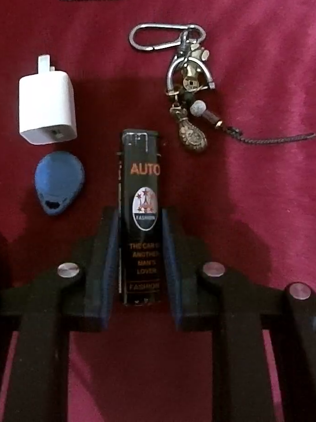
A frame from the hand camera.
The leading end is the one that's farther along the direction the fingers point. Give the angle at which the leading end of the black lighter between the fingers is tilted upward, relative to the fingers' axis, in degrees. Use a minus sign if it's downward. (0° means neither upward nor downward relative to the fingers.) 60
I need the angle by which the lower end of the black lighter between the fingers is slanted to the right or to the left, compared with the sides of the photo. 1 deg right
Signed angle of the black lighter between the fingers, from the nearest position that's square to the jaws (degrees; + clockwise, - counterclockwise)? -1
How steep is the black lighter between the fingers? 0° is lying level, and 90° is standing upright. 0 deg
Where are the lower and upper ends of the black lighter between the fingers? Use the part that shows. (x=141, y=306) and (x=138, y=129)
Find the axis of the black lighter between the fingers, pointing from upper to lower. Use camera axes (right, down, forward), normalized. (0.03, 1.00, -0.01)
